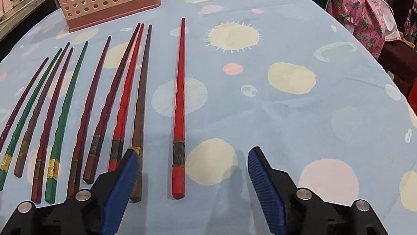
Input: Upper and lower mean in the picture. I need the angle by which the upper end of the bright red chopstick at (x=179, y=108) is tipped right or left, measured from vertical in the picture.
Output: 2° right
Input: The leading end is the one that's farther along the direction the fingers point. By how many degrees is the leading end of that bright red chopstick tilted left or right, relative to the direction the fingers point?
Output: 2° left
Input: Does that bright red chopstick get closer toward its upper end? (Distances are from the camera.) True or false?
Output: false
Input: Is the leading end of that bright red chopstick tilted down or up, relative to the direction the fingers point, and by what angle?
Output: 31° up
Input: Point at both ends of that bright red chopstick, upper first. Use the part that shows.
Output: (x=183, y=18) and (x=177, y=199)
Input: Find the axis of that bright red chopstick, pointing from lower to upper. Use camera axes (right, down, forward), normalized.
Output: (-0.07, -0.77, 0.63)
